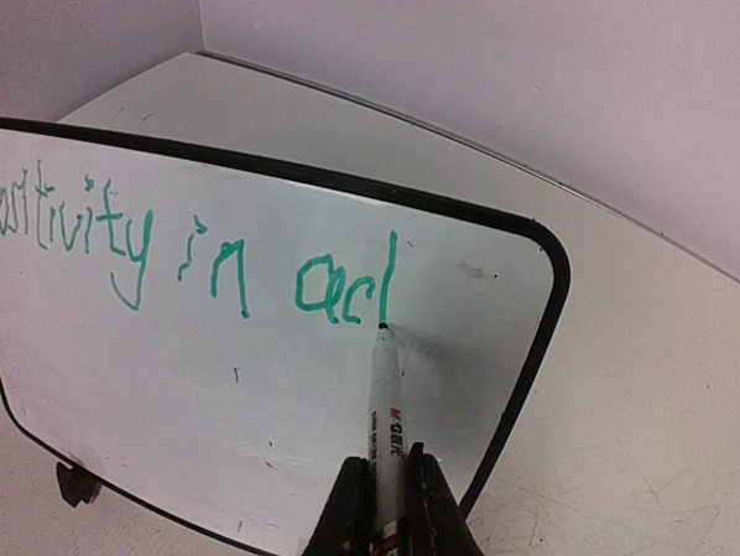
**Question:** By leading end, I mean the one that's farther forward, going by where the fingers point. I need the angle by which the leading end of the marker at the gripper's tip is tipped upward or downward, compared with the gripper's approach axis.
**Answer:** Down by 5°

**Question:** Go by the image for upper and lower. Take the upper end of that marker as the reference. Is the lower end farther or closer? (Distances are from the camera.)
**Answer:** Closer

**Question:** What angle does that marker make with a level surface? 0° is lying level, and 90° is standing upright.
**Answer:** 28°

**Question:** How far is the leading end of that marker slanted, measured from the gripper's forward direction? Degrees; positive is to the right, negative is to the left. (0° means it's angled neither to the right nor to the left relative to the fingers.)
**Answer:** -1

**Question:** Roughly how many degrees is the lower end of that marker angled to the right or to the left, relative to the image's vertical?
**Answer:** Right by 2°

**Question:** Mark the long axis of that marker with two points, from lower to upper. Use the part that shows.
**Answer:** x=392, y=555 and x=384, y=323

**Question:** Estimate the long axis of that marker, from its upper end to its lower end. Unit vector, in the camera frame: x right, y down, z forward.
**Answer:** [-0.01, 0.40, -0.92]

